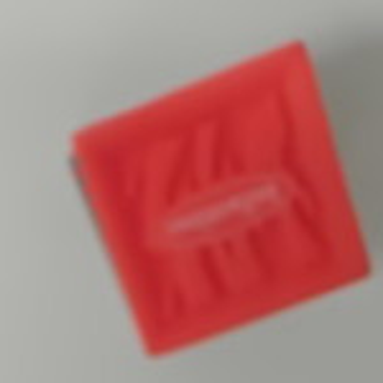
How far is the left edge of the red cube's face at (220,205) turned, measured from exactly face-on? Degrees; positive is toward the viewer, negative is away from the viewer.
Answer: 5
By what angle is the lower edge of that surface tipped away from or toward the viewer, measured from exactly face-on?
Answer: 1 degree away
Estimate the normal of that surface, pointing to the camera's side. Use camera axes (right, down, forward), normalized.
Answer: [0.07, 0.01, -1.00]
